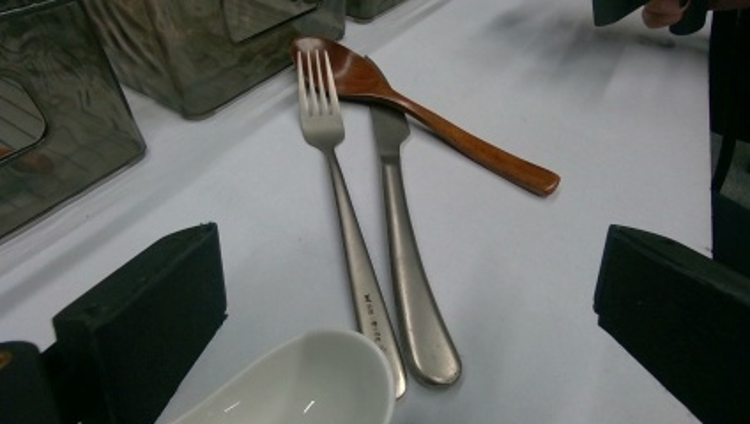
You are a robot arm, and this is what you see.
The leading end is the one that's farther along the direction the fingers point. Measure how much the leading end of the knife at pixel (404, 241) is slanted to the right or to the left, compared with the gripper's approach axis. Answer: To the left by 6 degrees.
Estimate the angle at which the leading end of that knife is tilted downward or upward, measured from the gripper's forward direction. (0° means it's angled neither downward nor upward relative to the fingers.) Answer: Upward by 32 degrees.
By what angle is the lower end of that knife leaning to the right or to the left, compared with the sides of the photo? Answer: To the right by 10 degrees.
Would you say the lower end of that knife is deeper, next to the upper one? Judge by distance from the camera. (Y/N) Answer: N
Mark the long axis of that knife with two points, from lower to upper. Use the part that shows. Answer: (430, 388) and (379, 103)
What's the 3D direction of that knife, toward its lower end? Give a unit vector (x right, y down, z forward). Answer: x=0.09, y=0.75, z=-0.65
